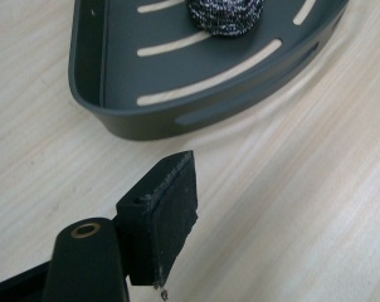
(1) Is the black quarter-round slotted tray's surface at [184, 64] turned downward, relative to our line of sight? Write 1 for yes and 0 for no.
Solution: 0
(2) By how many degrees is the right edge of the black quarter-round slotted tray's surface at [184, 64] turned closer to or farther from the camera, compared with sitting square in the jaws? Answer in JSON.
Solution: {"direction": "farther", "degrees": 7}
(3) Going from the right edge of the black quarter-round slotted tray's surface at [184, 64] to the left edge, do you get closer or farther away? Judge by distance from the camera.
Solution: farther away
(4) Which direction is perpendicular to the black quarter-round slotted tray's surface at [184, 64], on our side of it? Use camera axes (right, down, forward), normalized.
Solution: (-0.14, -0.31, -0.94)
